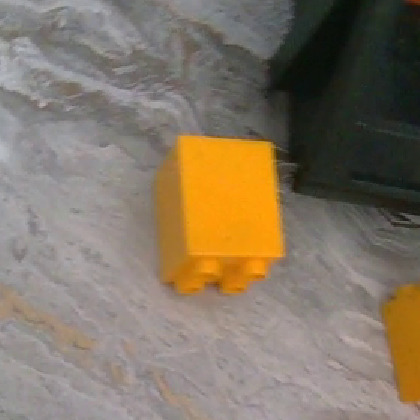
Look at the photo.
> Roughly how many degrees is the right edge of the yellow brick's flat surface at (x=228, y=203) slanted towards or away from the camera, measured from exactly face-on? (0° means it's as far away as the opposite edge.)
away by 20 degrees
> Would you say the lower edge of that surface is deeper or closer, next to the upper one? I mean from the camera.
closer
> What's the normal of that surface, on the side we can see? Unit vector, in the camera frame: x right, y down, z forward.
(0.30, -0.36, -0.88)
